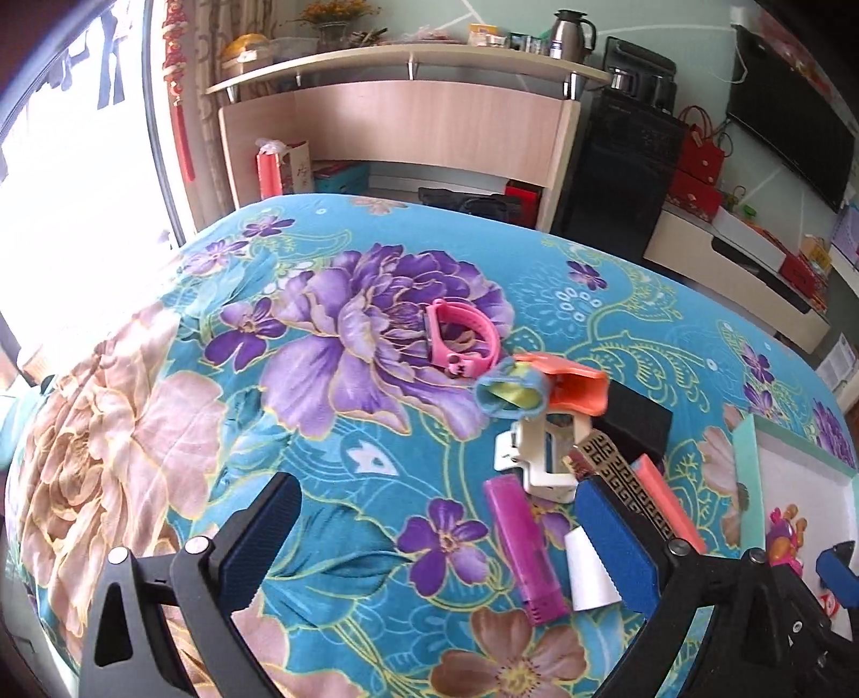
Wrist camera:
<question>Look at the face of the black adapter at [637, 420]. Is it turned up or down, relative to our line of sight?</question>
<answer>up</answer>
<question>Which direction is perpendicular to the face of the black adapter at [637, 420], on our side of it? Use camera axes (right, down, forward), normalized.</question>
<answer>x=-0.01, y=-0.70, z=-0.71</answer>
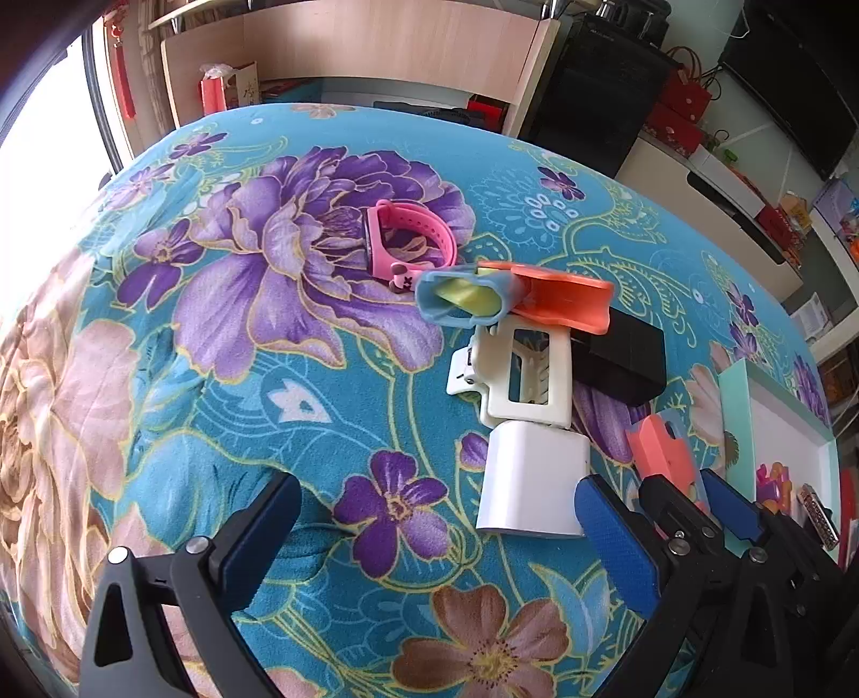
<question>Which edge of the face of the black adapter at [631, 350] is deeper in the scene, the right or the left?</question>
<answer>the right edge</answer>
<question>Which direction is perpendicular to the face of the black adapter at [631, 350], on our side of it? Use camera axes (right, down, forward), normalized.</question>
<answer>x=0.08, y=-0.49, z=-0.86</answer>
